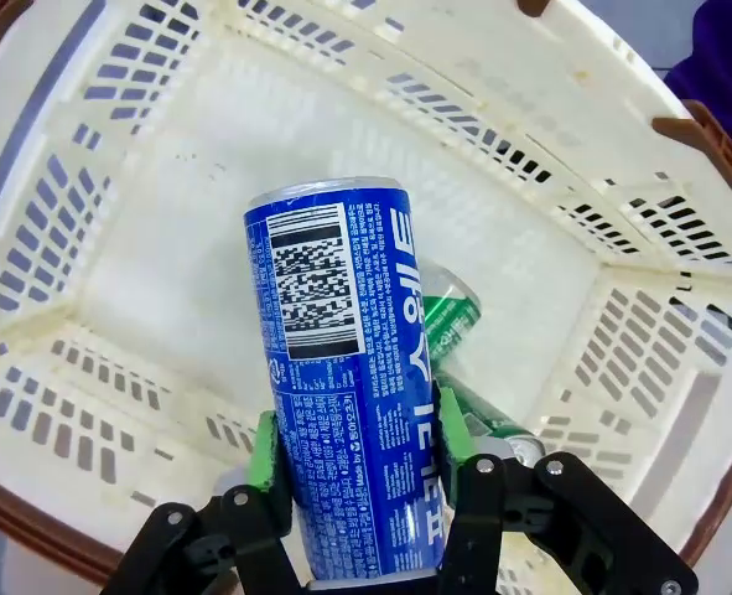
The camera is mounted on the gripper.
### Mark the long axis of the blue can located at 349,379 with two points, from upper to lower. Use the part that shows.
319,181 and 380,576

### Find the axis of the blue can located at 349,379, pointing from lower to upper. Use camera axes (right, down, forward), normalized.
[-0.15, -0.99, -0.01]

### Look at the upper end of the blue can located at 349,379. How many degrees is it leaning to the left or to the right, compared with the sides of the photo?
9° left.

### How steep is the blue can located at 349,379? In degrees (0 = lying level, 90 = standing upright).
8°.

